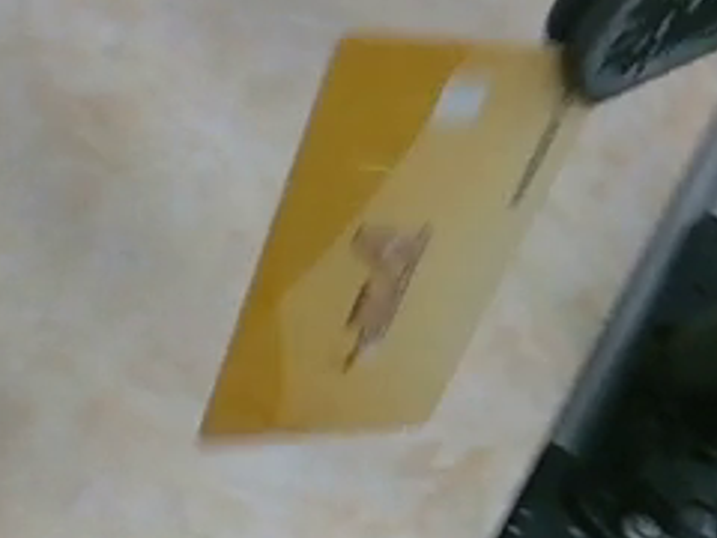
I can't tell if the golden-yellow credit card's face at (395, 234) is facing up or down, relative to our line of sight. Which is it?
Down

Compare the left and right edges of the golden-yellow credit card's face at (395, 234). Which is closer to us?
Left

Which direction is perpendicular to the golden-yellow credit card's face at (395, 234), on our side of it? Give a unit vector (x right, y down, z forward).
x=0.41, y=0.59, z=-0.70

